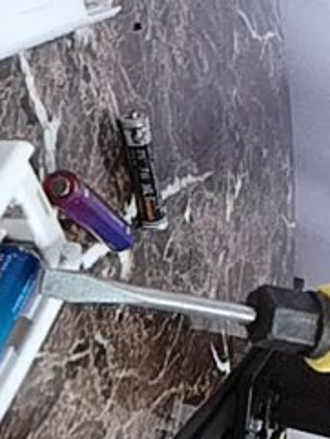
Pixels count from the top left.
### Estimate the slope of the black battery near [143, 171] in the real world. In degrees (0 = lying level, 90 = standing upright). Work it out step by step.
Ends: upper [131, 113]; lower [154, 229]
Axis, lower to upper (right, down, forward): (-0.11, -0.91, -0.41)
Up: (0.94, 0.02, -0.33)
Result: 1°

